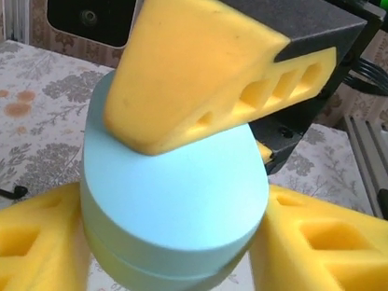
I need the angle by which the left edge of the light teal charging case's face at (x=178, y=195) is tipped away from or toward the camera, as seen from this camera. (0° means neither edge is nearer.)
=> 14° toward
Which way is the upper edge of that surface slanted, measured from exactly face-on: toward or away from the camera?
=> Away
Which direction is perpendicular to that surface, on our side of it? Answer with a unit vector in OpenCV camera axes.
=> (0.24, -0.61, -0.76)
